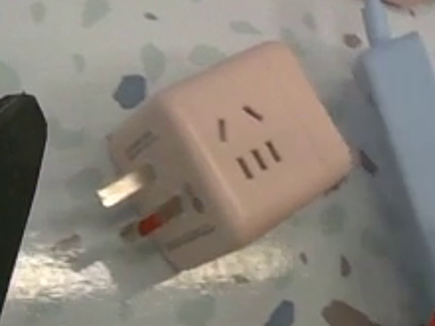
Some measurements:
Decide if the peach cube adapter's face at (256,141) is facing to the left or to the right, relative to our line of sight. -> right
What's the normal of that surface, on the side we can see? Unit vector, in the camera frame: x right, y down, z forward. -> [0.41, -0.26, -0.87]
